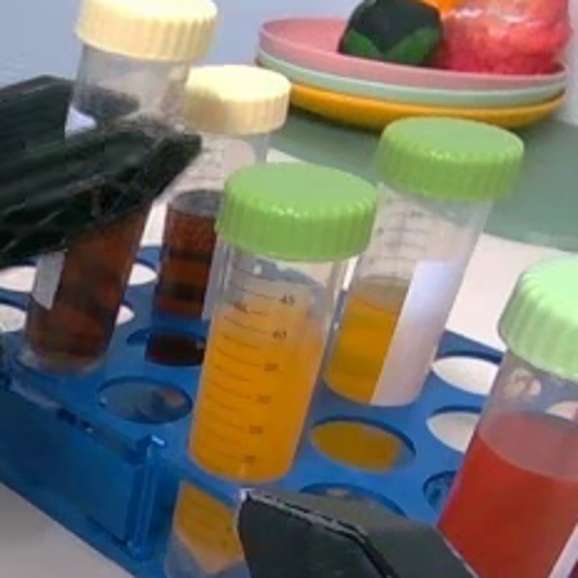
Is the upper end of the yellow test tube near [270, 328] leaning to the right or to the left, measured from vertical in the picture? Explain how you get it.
Ends: upper [307, 165]; lower [234, 480]
Result: to the right
